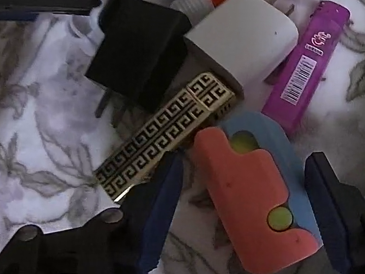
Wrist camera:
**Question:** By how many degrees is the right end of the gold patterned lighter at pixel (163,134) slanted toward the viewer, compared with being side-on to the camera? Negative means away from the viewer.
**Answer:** 4

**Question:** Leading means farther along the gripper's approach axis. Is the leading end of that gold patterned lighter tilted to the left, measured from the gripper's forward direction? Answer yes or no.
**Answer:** No.

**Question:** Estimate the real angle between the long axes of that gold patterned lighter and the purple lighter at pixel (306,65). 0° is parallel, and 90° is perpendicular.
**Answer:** 16°.

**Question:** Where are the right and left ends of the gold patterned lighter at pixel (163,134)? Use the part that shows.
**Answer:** (224,78) and (104,190)

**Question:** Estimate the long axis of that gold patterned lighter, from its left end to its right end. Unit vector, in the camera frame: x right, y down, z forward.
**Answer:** x=0.73, y=-0.68, z=-0.02

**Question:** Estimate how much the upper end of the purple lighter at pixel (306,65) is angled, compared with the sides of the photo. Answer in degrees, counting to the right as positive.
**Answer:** 26

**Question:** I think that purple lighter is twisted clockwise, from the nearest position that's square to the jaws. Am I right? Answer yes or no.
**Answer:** Yes.

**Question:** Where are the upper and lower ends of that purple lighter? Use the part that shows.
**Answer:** (336,3) and (274,128)

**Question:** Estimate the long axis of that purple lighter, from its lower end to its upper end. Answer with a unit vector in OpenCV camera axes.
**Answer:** x=0.52, y=-0.85, z=0.06

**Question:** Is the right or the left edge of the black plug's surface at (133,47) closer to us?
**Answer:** Right.

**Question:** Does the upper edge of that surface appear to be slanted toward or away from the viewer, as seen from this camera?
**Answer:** Away.

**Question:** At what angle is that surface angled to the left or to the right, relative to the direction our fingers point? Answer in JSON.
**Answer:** {"direction": "left", "degrees": 7}

